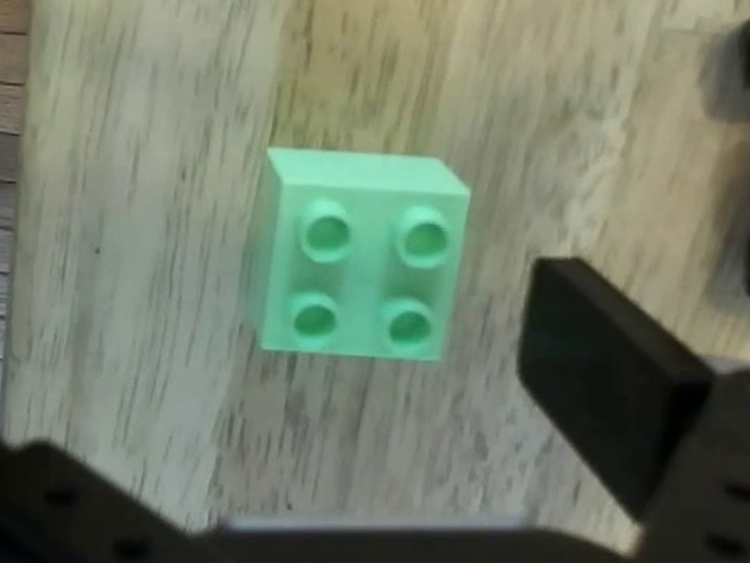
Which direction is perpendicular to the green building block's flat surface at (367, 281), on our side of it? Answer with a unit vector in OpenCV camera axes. [0.17, 0.42, -0.89]
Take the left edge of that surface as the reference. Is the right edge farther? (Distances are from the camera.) Yes
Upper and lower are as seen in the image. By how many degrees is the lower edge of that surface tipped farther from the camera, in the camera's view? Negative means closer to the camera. 25
